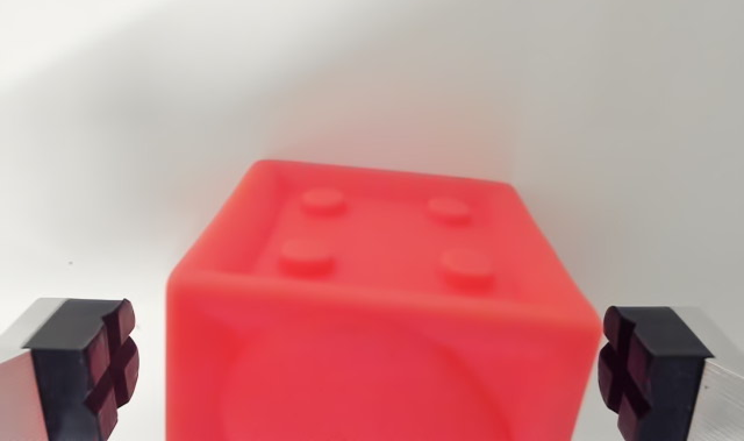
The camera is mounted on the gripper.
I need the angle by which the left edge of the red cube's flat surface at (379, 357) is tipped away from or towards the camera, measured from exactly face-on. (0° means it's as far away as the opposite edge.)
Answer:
1° towards the camera
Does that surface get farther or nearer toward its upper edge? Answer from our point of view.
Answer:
nearer
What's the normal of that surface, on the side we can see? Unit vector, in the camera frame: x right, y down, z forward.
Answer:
(0.01, 0.38, -0.92)
